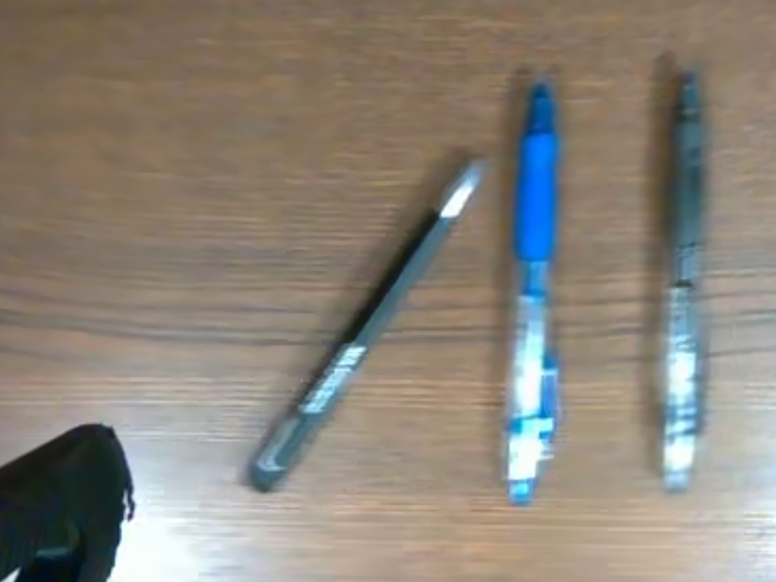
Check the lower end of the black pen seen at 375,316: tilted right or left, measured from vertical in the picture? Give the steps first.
Ends: lower 257,488; upper 481,160
Result: Left.
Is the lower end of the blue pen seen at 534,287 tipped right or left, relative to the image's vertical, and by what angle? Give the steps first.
Ends: lower 529,505; upper 538,81
Result: 1° left.
